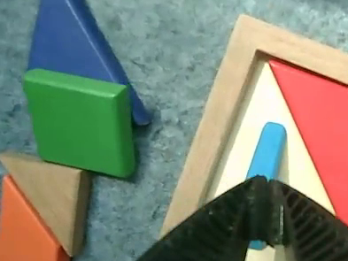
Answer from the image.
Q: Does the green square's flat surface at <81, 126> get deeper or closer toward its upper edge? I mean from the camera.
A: Closer.
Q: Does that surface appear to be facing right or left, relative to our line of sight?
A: Left.
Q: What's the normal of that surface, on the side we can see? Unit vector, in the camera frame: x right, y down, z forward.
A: (-0.42, 0.47, -0.78)
